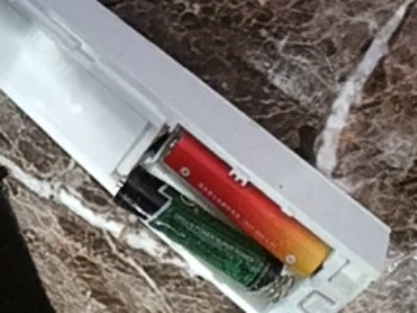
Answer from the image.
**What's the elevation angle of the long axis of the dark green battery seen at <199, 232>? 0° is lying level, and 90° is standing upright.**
5 deg

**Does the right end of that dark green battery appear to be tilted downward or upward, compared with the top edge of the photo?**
Downward

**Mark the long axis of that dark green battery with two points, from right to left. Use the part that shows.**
<275, 282> and <125, 181>

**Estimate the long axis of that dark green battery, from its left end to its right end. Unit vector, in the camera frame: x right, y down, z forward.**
(0.83, 0.55, -0.02)

